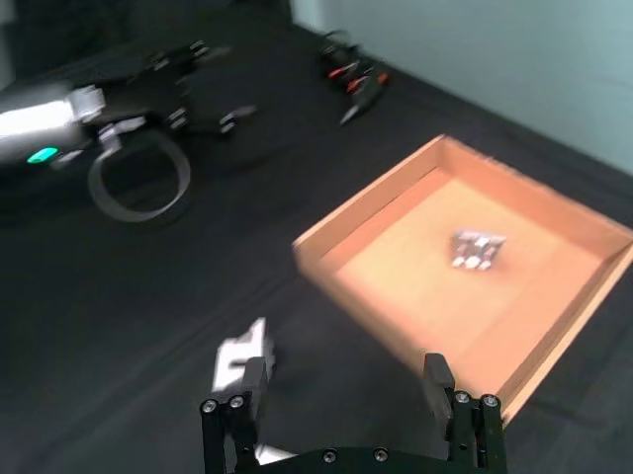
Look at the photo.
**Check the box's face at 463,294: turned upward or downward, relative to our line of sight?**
up

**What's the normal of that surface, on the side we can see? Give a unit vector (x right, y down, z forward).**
x=-0.05, y=-0.64, z=-0.77

